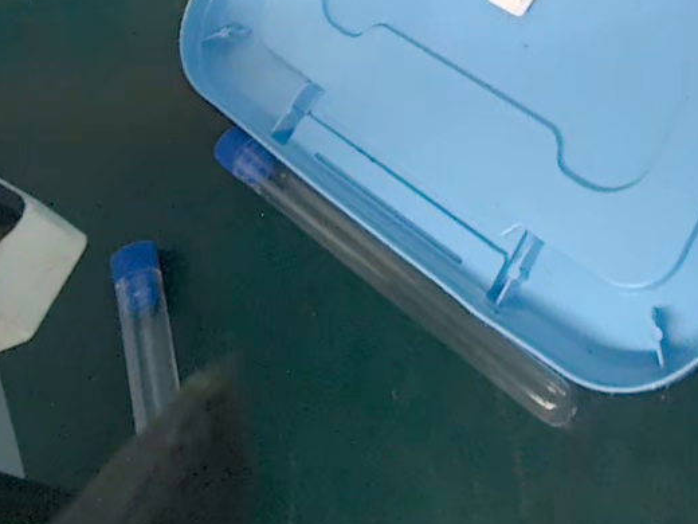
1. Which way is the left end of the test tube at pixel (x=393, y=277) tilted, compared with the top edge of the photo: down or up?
up
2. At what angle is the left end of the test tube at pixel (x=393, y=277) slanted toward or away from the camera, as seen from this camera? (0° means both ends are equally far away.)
away from the camera by 27°
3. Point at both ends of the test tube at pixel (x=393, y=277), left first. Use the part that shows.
(x=220, y=139) and (x=572, y=419)
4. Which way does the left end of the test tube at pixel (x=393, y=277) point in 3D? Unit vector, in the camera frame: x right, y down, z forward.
(-0.71, -0.53, 0.48)
